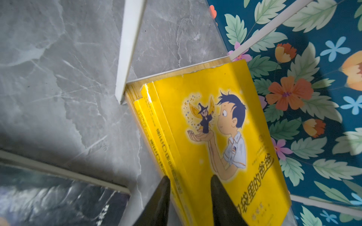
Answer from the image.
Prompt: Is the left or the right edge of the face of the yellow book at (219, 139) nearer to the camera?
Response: the left edge

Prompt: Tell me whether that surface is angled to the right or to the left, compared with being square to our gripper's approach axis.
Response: to the right

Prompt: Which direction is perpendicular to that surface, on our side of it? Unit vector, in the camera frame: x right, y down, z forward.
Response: [0.41, -0.12, -0.90]

